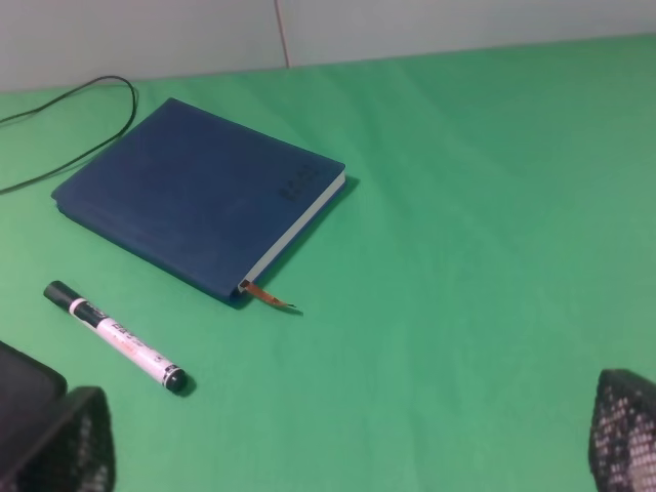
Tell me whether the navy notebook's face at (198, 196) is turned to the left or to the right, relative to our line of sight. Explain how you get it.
Normal (right, down, forward): (-0.13, -0.66, -0.74)
Result: To the left
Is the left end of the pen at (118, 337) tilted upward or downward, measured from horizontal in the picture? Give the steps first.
Ends: left (48, 285); right (184, 387)
Result: Upward
